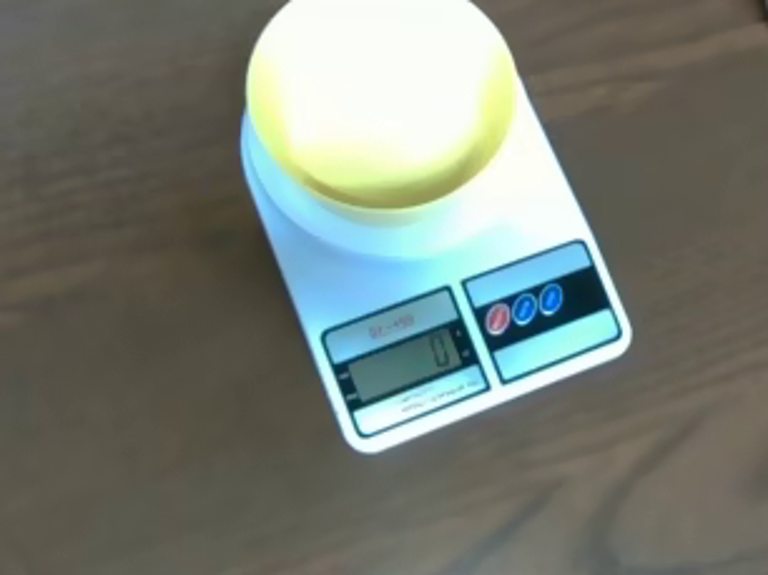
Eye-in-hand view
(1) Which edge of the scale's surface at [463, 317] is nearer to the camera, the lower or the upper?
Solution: Lower
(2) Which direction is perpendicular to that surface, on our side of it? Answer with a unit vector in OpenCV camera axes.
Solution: (0.02, -0.25, -0.97)
